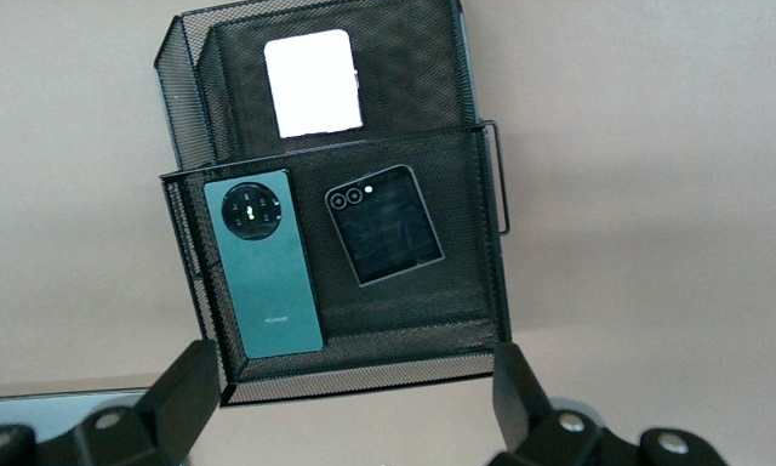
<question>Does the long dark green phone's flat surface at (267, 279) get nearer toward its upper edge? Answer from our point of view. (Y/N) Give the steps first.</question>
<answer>Normal (right, down, forward): (-0.09, 0.30, -0.95)
Result: Y</answer>
